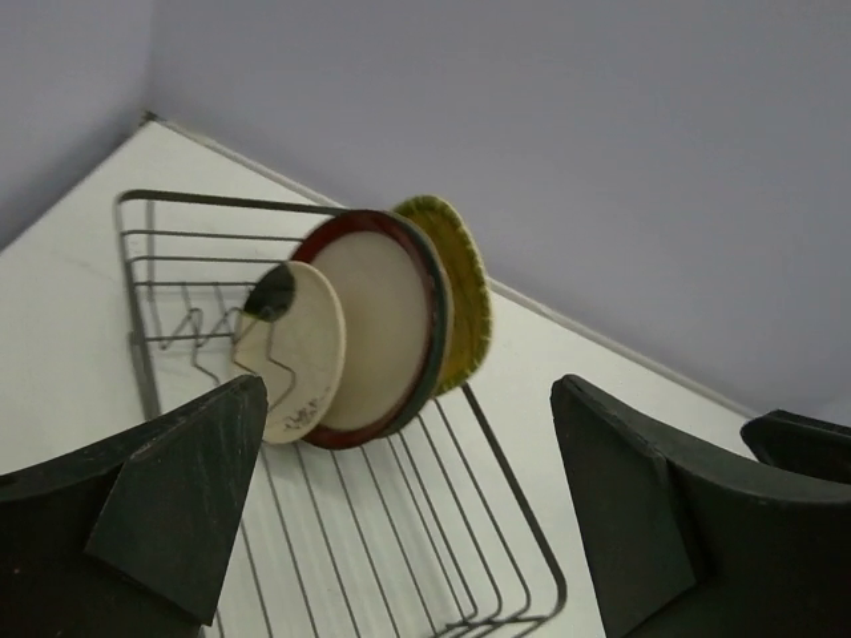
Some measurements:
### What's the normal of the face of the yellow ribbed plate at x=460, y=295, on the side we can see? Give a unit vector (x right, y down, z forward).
x=-0.65, y=-0.05, z=-0.76

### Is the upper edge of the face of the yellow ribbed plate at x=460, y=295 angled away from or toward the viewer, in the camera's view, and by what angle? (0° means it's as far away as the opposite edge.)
Away by 6°

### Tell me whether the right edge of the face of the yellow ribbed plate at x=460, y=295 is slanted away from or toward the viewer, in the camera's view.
Toward

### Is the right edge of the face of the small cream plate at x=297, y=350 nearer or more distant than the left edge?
Nearer

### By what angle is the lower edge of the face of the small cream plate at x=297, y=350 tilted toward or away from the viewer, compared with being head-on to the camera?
Toward by 8°

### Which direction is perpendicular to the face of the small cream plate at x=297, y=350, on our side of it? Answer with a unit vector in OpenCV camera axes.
x=-0.61, y=-0.13, z=-0.78

